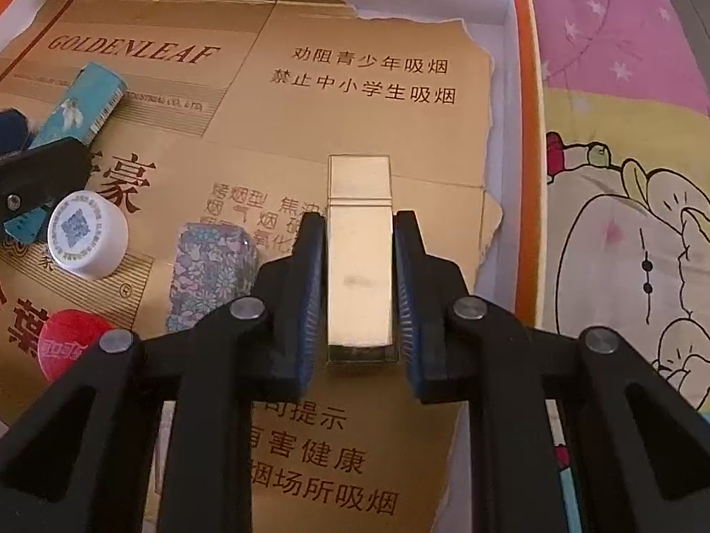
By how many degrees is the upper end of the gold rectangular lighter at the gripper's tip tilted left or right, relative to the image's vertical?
right by 1 degree
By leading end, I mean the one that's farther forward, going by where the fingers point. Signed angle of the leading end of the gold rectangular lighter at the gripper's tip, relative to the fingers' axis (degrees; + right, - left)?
1
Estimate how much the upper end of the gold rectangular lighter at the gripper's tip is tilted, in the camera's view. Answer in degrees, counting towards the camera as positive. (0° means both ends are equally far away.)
-21
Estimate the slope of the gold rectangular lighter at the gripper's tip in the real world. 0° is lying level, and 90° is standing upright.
1 degree
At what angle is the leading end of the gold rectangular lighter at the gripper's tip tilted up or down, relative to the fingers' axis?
up by 37 degrees
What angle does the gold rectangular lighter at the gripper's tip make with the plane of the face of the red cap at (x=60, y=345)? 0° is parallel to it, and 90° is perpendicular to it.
4 degrees
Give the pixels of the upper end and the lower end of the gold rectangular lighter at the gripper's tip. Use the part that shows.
(x=361, y=154) and (x=358, y=360)
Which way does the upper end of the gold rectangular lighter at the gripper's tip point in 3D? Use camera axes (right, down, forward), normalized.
x=0.02, y=-0.95, z=0.31
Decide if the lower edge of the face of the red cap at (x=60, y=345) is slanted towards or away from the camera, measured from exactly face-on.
towards
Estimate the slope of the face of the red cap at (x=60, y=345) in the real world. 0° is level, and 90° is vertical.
6 degrees
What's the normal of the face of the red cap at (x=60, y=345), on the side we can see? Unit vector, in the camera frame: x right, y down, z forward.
x=-0.05, y=-0.38, z=-0.92
